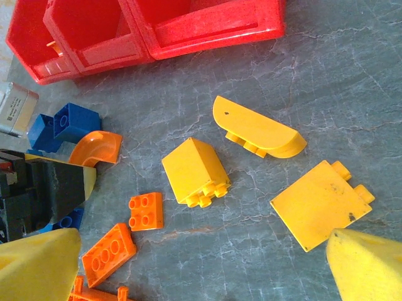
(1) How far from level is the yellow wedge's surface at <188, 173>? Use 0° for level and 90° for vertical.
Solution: 1°.
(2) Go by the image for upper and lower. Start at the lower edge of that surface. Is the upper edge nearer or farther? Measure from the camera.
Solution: Farther.
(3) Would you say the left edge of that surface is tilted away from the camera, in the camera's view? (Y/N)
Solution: Y
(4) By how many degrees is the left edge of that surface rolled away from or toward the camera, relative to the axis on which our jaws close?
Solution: Away from the camera by 32°.
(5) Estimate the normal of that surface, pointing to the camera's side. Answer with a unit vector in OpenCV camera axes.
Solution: [-0.54, -0.20, -0.82]
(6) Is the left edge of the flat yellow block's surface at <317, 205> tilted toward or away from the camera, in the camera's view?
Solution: Away from the camera.
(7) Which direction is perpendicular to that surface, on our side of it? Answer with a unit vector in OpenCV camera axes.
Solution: [-0.54, -0.20, -0.81]
